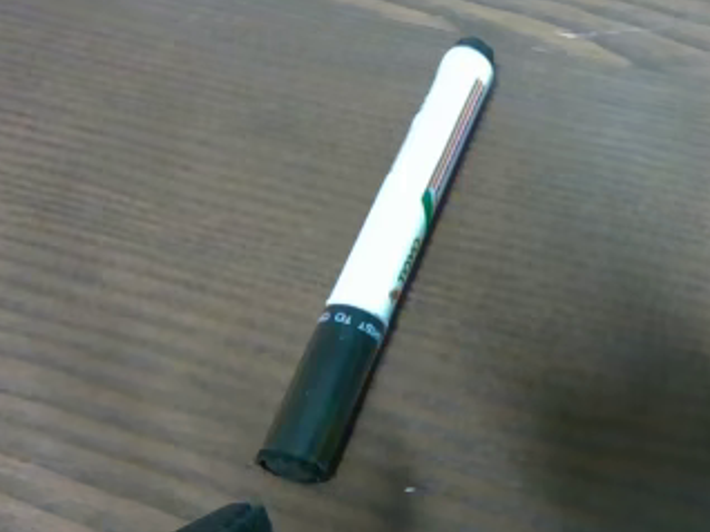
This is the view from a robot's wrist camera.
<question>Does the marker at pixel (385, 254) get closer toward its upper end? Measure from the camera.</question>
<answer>nope</answer>
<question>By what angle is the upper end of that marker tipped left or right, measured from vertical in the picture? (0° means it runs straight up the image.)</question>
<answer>right by 24 degrees</answer>
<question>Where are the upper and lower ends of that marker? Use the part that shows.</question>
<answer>(480, 40) and (289, 478)</answer>
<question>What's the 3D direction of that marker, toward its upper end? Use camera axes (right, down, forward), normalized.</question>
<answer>x=0.36, y=-0.81, z=0.47</answer>
